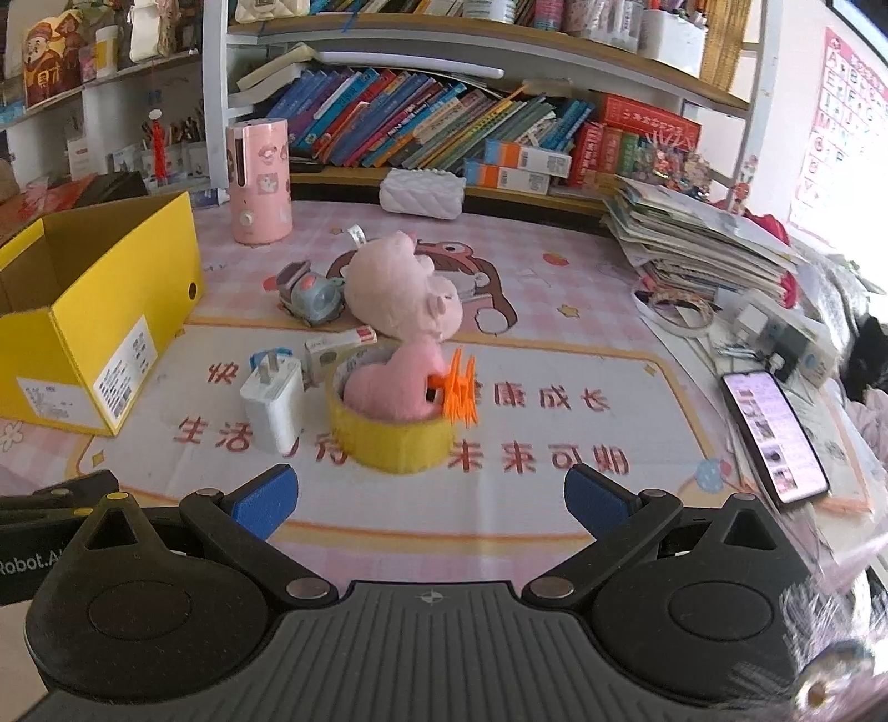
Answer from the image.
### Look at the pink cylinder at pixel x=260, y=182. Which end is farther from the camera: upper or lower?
lower

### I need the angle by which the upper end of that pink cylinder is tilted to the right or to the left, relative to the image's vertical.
1° left

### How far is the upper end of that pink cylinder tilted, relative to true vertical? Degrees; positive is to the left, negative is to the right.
-3

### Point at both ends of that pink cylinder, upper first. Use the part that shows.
x=260, y=120 and x=262, y=245

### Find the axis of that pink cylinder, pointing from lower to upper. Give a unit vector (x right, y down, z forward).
x=0.15, y=-0.78, z=-0.61

